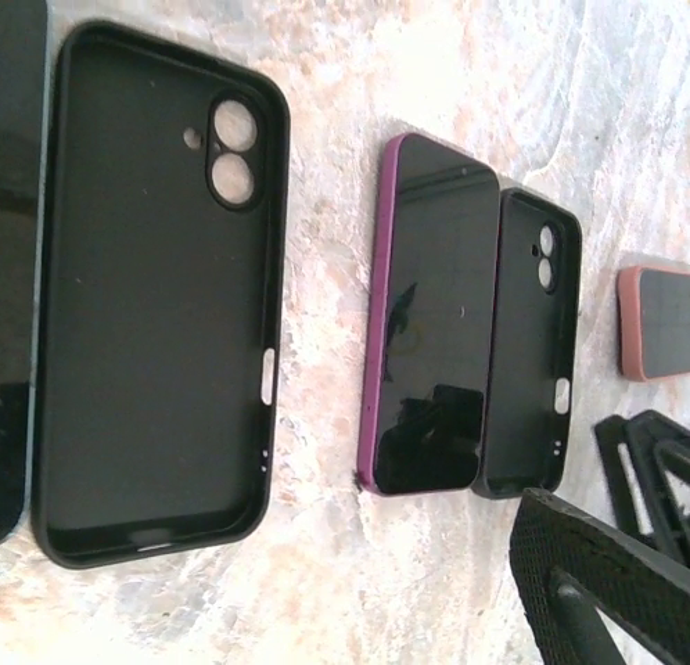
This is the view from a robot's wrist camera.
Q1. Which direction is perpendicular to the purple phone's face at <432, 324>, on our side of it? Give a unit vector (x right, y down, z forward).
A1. x=0.68, y=0.02, z=-0.73

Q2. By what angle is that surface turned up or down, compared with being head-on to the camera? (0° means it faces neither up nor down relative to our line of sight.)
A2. 1° down

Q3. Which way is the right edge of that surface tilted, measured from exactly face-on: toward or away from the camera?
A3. away from the camera

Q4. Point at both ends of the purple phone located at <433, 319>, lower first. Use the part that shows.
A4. <417, 500> and <448, 132>

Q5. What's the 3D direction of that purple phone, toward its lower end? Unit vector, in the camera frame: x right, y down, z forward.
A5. x=-0.09, y=0.99, z=-0.05

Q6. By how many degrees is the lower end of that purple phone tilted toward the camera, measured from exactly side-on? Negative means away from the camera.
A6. 6

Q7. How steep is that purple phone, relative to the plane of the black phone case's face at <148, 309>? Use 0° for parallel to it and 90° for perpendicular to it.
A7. 2°

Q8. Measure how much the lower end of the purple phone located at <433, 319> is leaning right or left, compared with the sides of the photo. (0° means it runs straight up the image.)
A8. 5° left

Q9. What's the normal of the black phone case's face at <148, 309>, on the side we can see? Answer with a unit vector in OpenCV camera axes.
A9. x=0.71, y=-0.01, z=-0.70

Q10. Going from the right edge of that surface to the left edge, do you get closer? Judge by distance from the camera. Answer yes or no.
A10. yes

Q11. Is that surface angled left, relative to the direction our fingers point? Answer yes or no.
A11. no

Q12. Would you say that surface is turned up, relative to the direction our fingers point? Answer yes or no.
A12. yes

